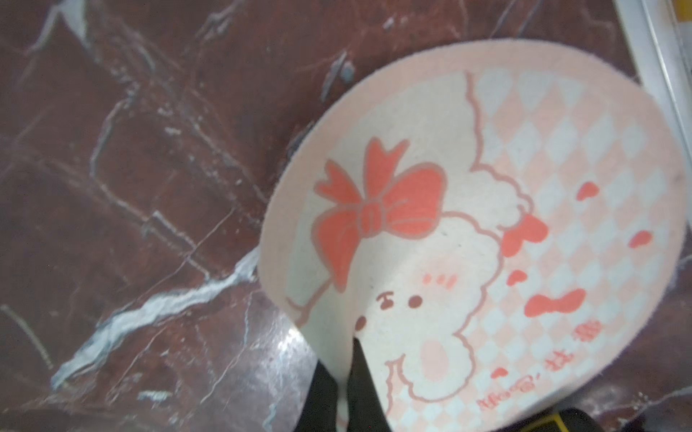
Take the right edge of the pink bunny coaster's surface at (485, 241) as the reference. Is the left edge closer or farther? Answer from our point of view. Closer
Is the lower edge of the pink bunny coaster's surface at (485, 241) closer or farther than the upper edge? Farther
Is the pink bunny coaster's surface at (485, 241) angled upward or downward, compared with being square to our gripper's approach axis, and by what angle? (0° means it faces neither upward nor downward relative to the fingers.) Upward by 5°
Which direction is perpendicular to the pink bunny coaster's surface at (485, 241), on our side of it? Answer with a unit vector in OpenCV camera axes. [0.07, 0.37, -0.93]
